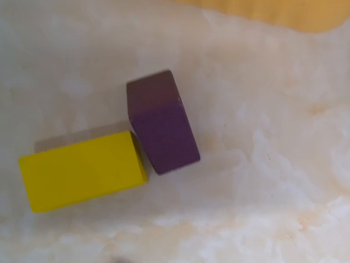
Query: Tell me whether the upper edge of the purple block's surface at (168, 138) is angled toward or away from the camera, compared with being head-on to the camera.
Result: Toward
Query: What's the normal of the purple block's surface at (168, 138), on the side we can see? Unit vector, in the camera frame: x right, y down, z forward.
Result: [0.13, 0.51, -0.85]
